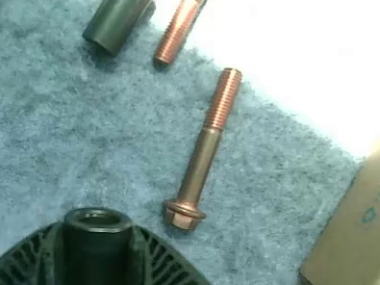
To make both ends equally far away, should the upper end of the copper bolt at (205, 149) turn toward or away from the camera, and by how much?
Turn it 3 degrees toward the camera.

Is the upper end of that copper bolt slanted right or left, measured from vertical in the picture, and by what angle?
20 degrees right.

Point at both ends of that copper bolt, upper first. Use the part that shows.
(234, 69) and (177, 227)

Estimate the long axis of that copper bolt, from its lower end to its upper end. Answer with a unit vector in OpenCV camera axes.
x=0.33, y=-0.94, z=0.06

